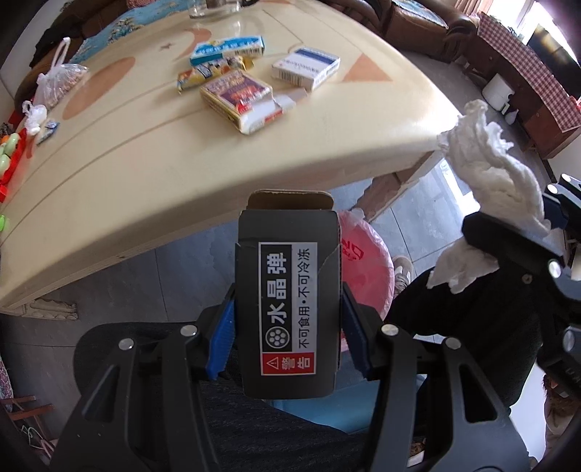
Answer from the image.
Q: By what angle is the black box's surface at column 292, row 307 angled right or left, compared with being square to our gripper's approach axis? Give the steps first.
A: Normal (right, down, forward): x=0.05, y=-0.12, z=-0.99
Fingers: x=-0.01, y=-0.28, z=0.96
Result: 2 degrees right
